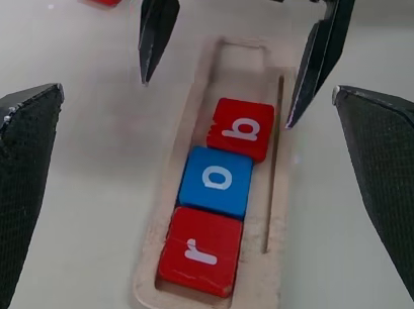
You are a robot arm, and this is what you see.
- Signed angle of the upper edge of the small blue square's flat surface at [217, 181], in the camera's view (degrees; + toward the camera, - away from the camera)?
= -27
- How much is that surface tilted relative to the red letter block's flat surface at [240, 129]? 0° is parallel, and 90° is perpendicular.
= 2 deg
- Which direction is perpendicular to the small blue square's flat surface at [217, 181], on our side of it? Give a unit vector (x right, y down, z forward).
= (0.03, -0.51, -0.86)
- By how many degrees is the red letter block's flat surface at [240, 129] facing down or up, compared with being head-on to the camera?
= 33 deg up
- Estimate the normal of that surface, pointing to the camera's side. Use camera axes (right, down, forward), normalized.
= (0.04, -0.49, -0.87)
